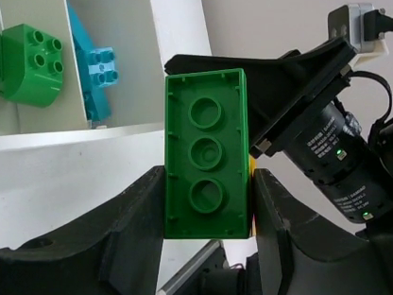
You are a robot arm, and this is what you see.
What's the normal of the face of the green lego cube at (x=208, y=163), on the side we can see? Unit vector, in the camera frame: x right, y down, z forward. [-0.26, -0.25, -0.93]
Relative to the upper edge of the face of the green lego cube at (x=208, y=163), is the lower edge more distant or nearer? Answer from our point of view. Nearer
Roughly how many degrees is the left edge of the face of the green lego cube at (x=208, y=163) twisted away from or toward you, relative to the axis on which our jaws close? Away by 10°
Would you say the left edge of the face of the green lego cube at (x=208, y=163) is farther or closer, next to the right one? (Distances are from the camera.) Farther
